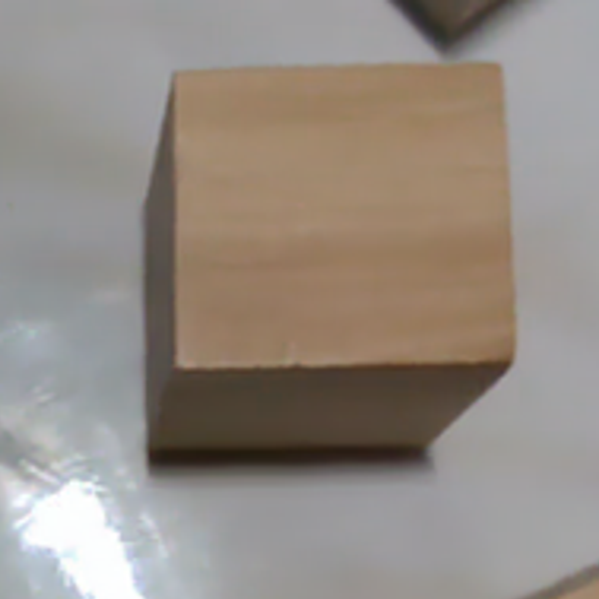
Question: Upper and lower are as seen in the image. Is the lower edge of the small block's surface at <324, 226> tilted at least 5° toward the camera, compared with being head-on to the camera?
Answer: Yes

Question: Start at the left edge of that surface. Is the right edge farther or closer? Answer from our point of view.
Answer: Farther

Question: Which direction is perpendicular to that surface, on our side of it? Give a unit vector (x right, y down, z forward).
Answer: (0.17, -0.30, -0.94)

